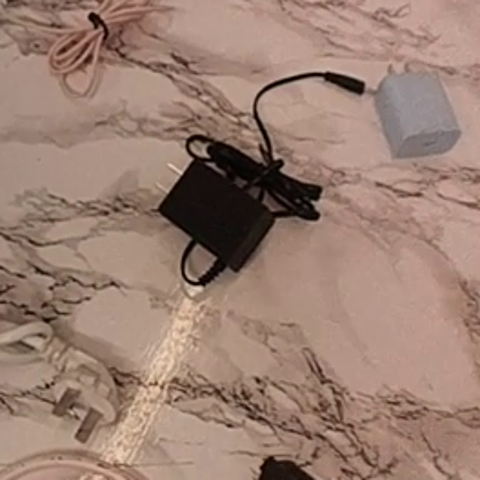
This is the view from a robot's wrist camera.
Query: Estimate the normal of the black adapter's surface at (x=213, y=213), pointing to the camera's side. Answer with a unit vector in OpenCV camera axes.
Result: [-0.21, -0.13, -0.97]
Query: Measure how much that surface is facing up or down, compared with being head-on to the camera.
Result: up by 10 degrees
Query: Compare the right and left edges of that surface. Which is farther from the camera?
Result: left
